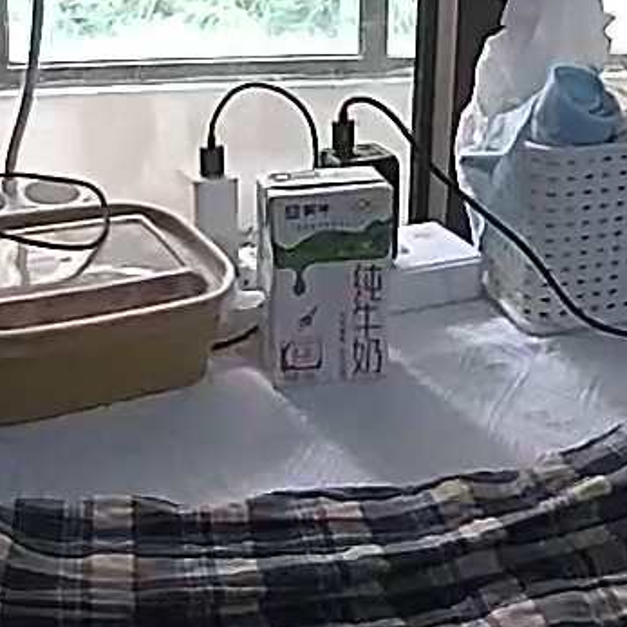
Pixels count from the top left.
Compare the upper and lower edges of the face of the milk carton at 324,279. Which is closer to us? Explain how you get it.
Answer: Normal (right, down, forward): (0.22, 0.39, -0.90)
Result: Upper
